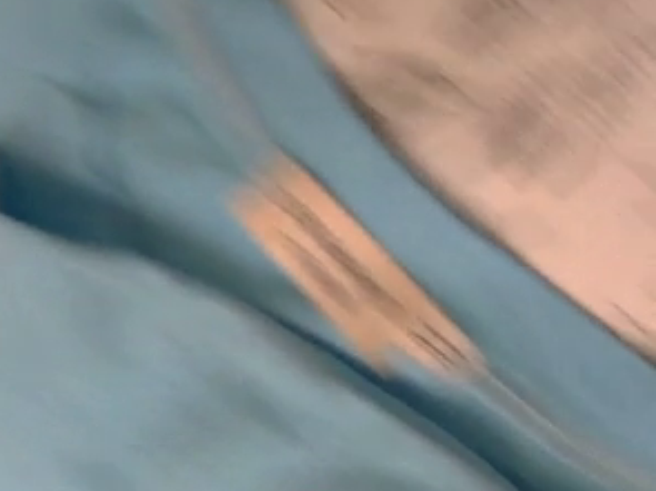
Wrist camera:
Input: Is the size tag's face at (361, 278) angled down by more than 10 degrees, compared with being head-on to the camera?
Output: Yep
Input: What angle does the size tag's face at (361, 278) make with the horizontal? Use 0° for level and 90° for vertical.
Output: 1 degree
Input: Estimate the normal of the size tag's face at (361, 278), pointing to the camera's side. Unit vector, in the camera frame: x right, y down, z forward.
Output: [-0.11, 0.30, -0.95]
